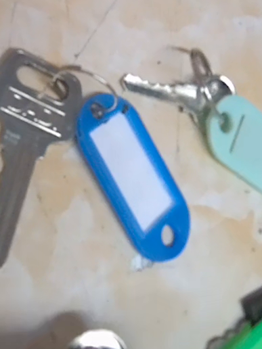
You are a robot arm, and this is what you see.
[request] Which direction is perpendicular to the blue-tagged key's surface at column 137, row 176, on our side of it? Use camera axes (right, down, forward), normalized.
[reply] x=0.51, y=-0.17, z=-0.84
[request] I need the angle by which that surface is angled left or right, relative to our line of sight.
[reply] 32° right
